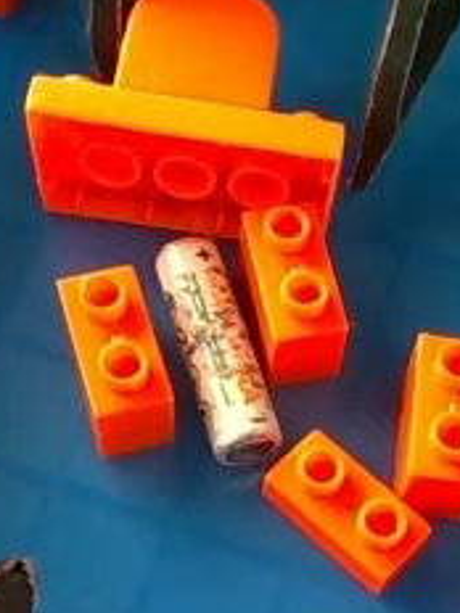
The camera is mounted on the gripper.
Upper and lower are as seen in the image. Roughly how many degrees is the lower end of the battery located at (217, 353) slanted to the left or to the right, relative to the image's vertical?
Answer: right by 18°
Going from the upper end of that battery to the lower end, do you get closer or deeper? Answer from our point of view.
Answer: closer
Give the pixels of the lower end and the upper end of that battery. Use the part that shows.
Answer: (253, 464) and (180, 239)
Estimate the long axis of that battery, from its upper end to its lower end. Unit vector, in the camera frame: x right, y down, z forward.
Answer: x=0.27, y=0.82, z=-0.51
